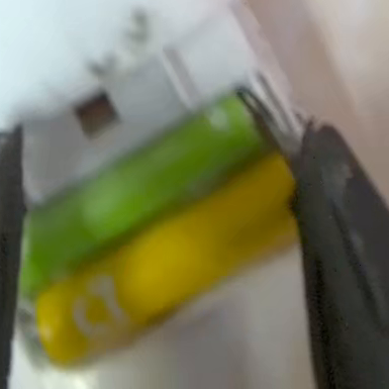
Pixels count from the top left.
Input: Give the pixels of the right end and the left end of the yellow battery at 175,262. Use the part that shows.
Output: 297,187 and 41,344
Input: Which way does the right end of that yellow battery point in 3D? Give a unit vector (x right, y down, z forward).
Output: (0.88, -0.44, -0.18)
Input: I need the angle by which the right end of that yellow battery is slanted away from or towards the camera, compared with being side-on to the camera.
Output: 14 degrees towards.
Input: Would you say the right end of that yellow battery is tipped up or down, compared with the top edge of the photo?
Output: Up.
